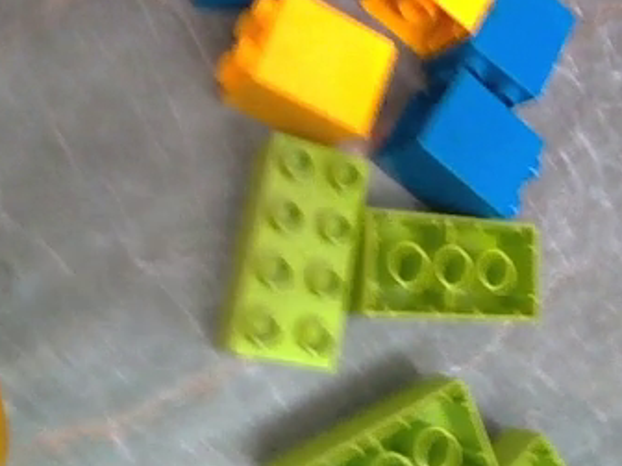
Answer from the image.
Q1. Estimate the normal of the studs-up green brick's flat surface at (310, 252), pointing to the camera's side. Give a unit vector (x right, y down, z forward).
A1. [0.33, -0.08, -0.94]

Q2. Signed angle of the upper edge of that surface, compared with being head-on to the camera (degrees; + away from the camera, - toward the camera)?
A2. 3

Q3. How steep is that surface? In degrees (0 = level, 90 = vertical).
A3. 3 degrees

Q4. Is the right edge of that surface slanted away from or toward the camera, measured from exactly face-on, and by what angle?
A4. 19 degrees away from the camera

